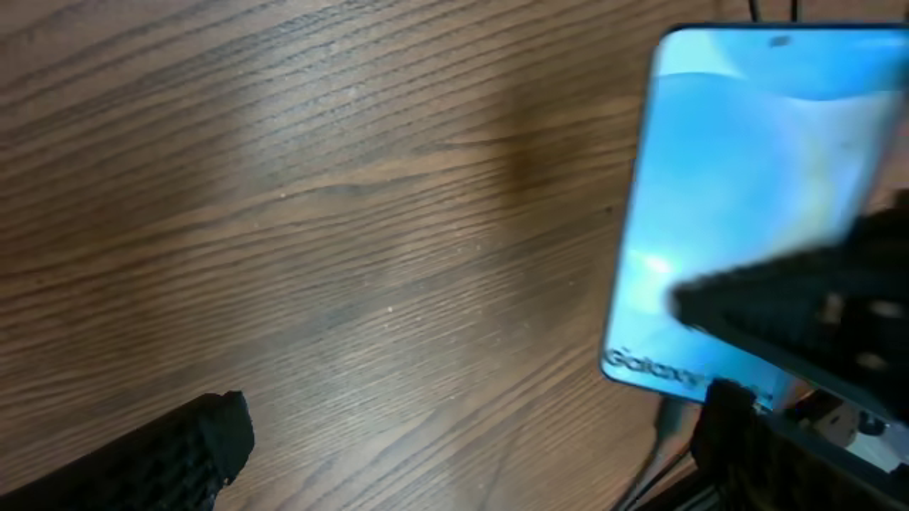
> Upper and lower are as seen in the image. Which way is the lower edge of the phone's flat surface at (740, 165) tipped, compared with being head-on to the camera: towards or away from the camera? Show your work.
Normal (right, down, forward): x=-0.32, y=0.39, z=-0.86
Result: Away from the camera.
